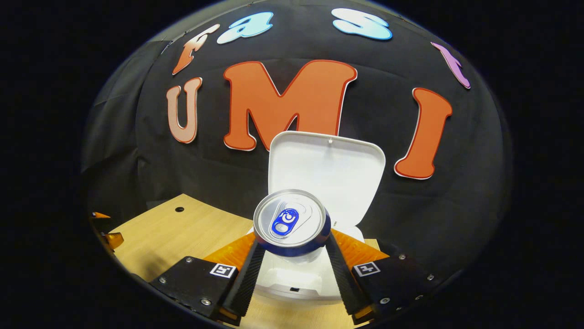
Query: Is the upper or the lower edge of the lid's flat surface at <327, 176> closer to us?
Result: upper
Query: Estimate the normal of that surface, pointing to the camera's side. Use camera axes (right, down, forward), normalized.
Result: [-0.28, 0.34, -0.90]
